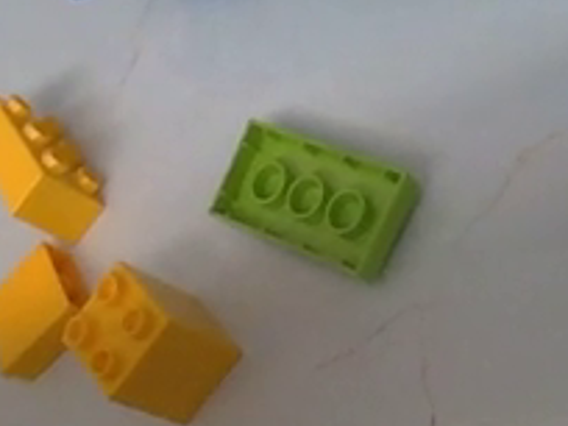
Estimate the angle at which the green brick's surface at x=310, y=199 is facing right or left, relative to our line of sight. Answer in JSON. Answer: {"direction": "left", "degrees": 36}
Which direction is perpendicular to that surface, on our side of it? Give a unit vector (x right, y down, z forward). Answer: x=-0.58, y=-0.29, z=-0.76
